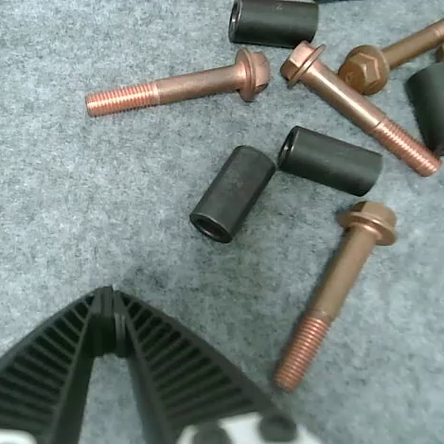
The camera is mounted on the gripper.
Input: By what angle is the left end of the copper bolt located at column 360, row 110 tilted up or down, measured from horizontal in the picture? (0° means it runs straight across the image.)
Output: 39° up
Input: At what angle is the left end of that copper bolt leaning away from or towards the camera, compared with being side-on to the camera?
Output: 6° towards
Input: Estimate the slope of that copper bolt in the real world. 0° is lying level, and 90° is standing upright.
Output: 4°
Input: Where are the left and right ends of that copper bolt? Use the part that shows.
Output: column 290, row 54 and column 434, row 171
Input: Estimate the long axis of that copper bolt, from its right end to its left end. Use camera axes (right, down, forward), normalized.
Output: x=-0.75, y=-0.66, z=-0.05
